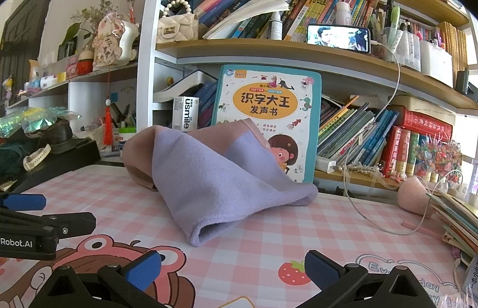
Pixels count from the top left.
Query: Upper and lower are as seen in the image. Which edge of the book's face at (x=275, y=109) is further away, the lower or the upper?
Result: upper
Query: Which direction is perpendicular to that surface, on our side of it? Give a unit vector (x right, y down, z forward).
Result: x=-0.18, y=-0.14, z=-0.97
